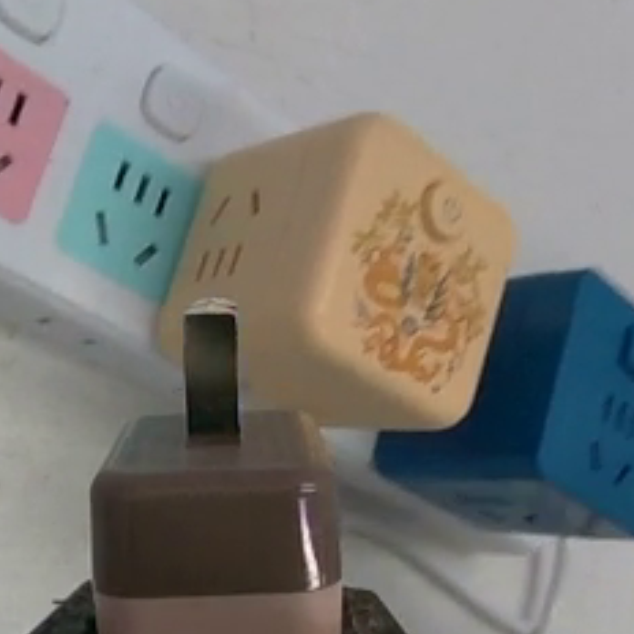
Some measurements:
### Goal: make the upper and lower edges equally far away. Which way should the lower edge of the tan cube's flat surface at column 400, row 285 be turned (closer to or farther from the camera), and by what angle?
turn it farther from the camera by 6 deg

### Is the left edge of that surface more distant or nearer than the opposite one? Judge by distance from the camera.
nearer

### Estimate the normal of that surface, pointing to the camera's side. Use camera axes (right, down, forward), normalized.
x=0.65, y=-0.06, z=-0.76

